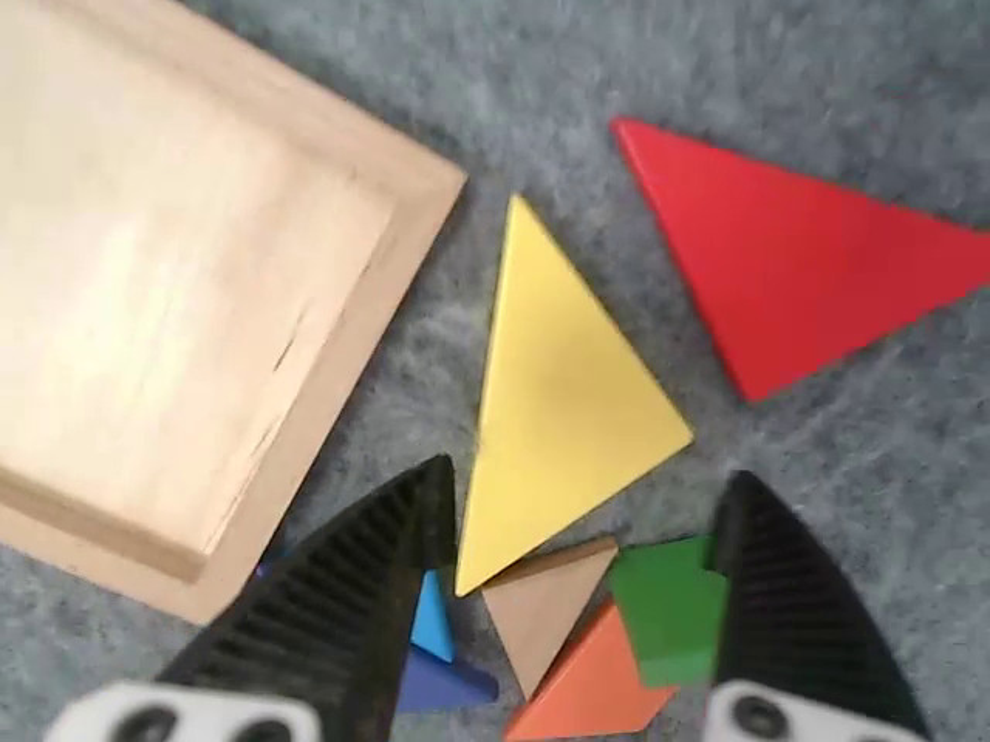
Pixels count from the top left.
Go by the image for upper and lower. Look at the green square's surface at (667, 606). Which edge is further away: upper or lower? the upper edge
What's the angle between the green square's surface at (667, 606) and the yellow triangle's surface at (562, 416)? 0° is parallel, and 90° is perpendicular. 68 deg
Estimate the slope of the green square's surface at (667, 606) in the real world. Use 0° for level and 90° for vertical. 69 deg
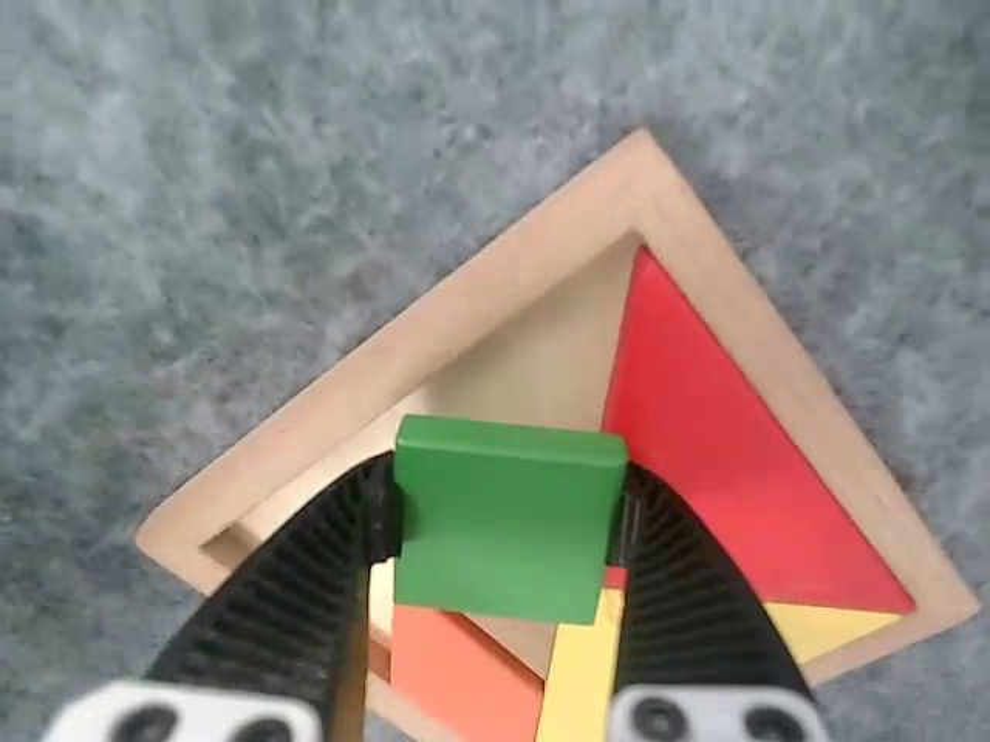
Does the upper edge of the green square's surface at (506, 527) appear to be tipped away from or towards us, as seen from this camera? towards us
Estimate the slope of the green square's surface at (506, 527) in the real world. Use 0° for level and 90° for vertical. 5 deg
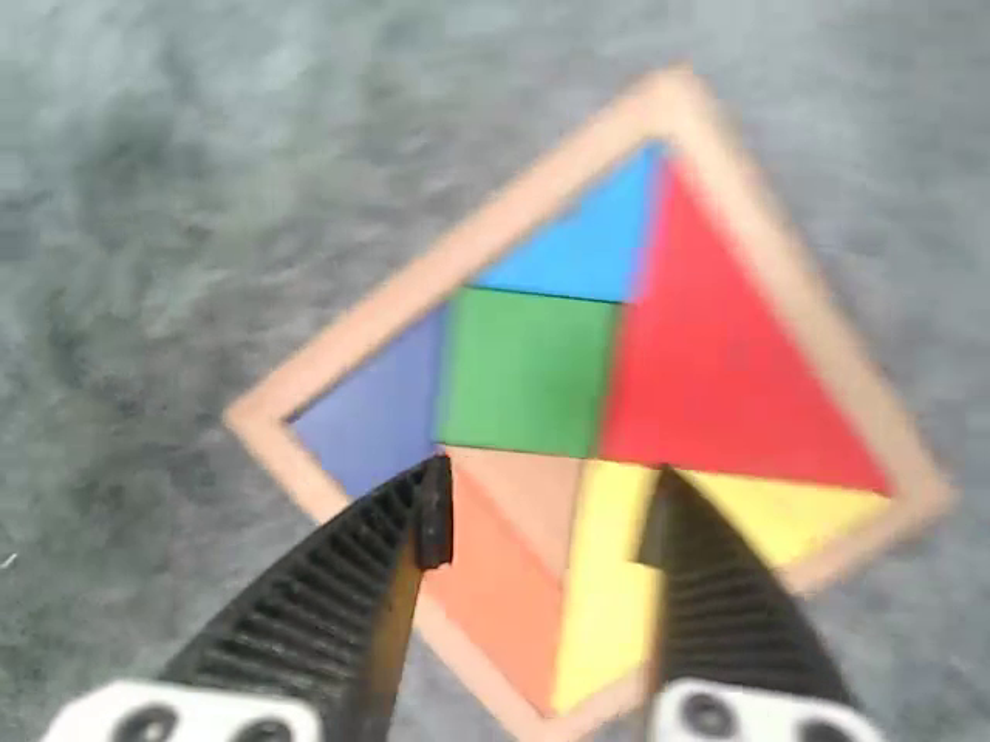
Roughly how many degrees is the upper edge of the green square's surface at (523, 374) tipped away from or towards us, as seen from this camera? 13 deg towards us
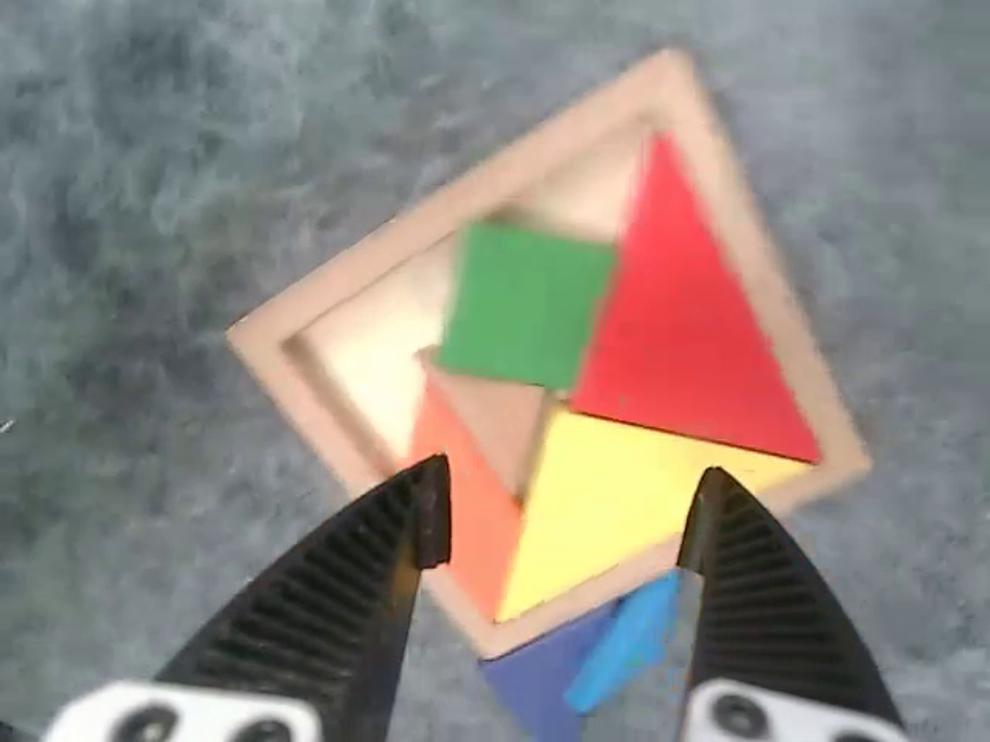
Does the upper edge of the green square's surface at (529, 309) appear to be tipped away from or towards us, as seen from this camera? towards us
